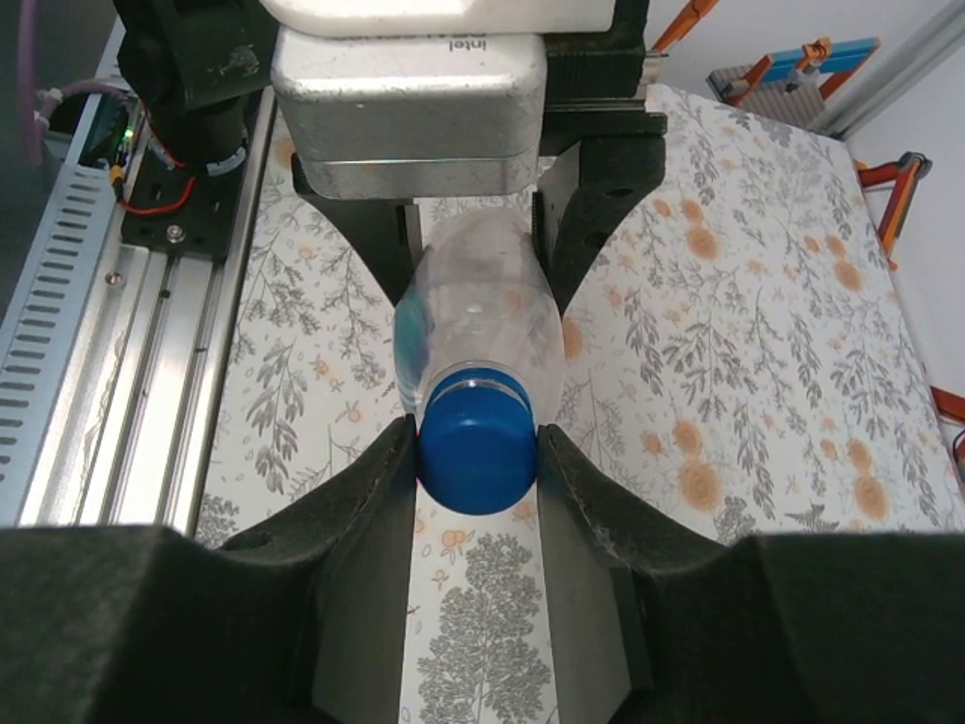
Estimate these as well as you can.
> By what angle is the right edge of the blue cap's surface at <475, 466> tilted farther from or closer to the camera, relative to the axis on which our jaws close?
1° farther.
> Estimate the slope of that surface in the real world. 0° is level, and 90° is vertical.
54°.
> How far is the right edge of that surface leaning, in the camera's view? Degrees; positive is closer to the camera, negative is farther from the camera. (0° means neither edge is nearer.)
0
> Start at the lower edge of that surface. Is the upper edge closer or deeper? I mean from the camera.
Closer.
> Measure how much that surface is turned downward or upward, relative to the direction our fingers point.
22° up.
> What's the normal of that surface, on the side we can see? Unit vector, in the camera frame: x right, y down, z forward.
[0.01, 0.47, -0.88]
